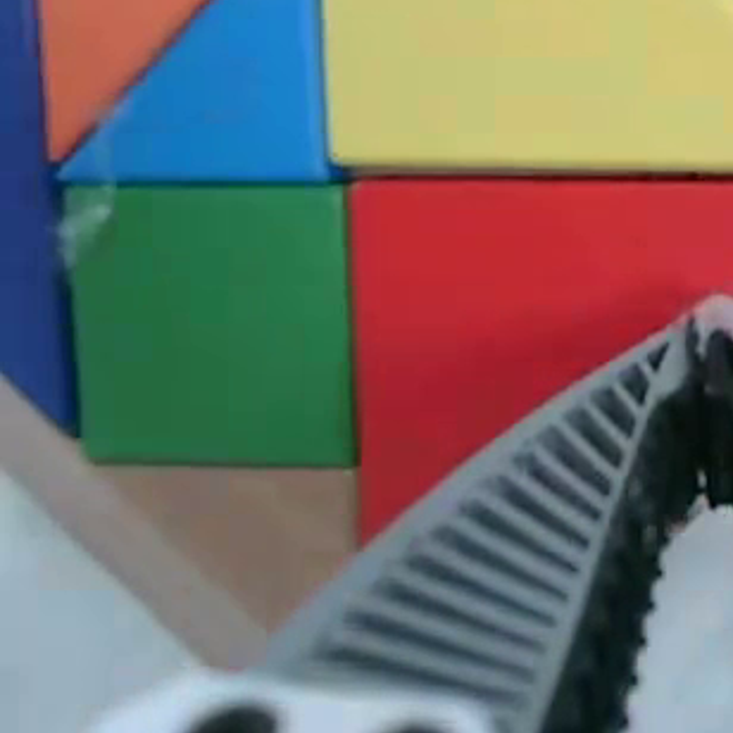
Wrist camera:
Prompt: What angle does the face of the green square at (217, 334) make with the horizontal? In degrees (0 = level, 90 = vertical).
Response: 2 degrees

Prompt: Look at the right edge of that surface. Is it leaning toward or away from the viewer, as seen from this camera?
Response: toward the viewer

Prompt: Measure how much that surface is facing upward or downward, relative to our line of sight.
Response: 16 degrees downward

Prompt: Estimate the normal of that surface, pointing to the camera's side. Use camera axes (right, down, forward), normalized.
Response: [-0.40, 0.27, -0.87]

